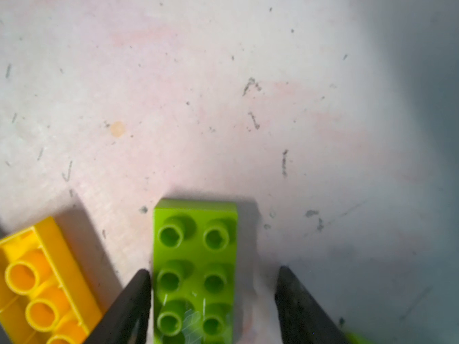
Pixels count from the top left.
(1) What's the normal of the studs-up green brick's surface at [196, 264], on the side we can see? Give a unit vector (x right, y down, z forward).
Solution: x=0.08, y=0.16, z=-0.98
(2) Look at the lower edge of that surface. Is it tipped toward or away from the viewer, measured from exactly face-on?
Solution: Away from the viewer.
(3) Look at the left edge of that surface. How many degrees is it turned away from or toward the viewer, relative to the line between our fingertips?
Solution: Away from the viewer by 1°.
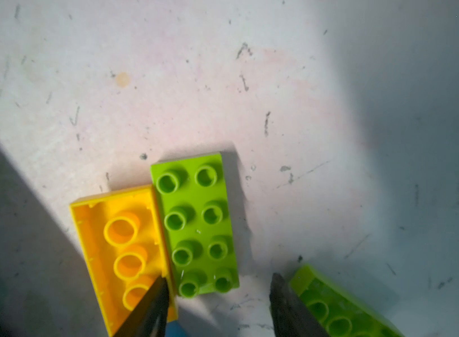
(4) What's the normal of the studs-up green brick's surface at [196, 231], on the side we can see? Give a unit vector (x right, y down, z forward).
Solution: x=0.14, y=0.14, z=-0.98
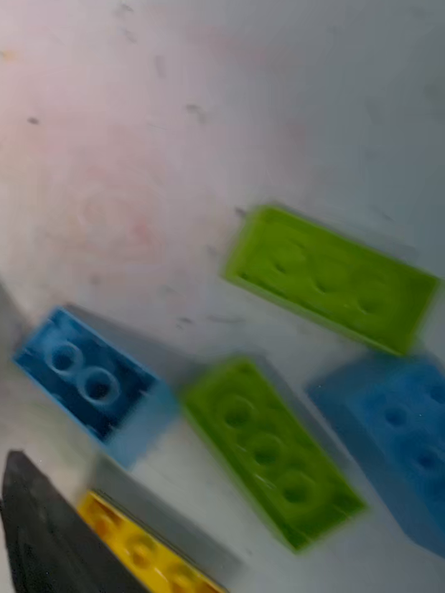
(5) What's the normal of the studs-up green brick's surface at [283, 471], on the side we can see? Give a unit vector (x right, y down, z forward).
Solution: x=0.50, y=0.02, z=-0.87
